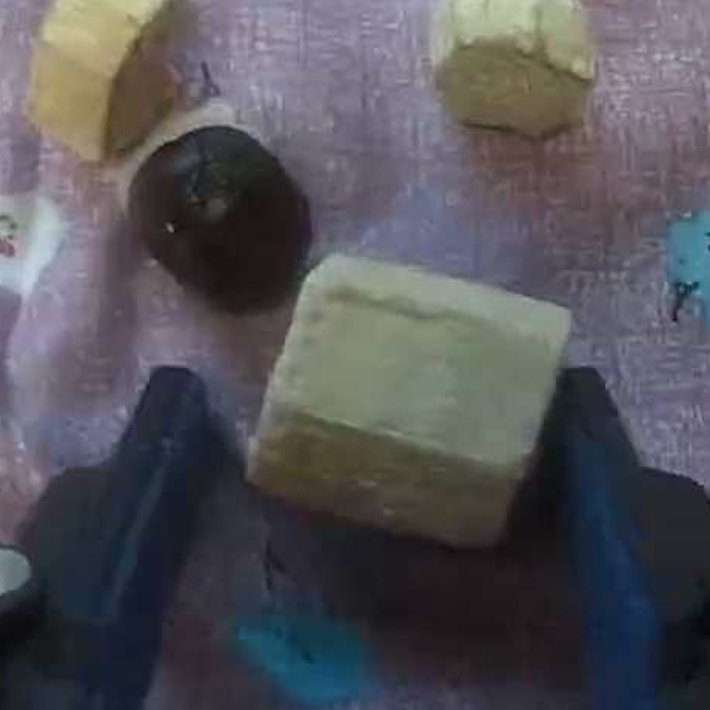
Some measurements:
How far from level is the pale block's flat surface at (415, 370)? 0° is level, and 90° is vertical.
1 degree
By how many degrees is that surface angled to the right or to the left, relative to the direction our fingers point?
7 degrees right
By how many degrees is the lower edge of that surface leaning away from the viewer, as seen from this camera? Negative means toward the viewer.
-16
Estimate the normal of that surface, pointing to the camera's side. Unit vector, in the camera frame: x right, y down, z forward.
(0.08, -0.29, -0.95)
